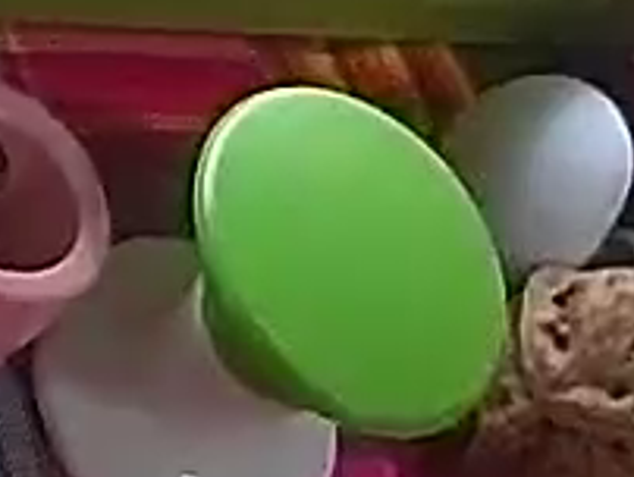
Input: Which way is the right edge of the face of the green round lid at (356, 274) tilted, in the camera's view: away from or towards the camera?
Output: away from the camera
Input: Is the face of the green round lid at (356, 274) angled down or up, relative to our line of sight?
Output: up
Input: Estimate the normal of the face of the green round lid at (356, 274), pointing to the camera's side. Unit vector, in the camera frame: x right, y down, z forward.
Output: [0.56, -0.50, -0.66]
